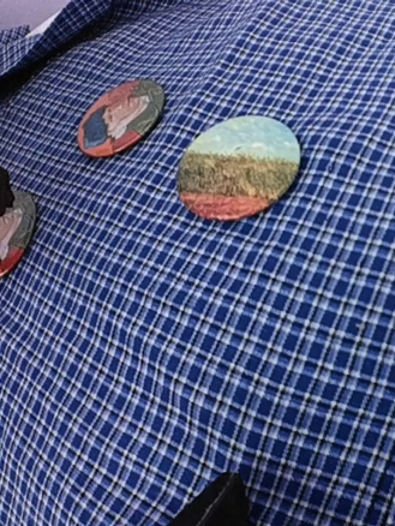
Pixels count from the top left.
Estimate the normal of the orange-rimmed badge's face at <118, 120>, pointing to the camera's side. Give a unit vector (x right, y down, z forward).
(-0.32, -0.40, -0.86)
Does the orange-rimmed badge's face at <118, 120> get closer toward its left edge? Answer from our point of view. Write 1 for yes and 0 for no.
0
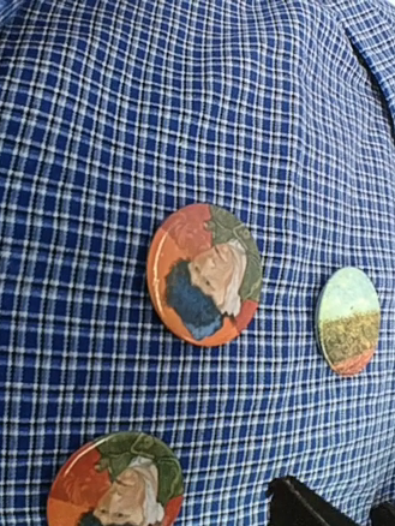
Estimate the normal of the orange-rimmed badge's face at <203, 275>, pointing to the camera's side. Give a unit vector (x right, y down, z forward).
(0.54, -0.13, -0.83)
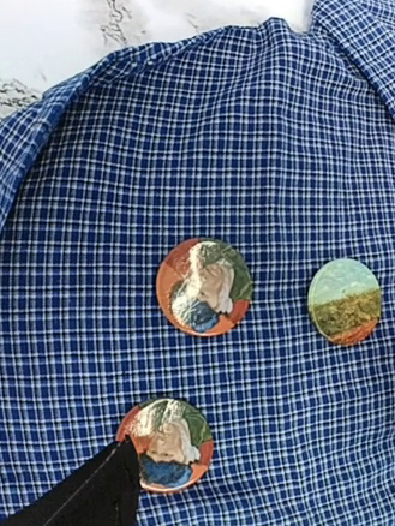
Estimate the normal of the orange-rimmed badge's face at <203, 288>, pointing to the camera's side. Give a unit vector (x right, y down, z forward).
(0.19, -0.12, -0.97)
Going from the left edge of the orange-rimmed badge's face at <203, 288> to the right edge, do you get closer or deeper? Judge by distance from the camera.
Deeper
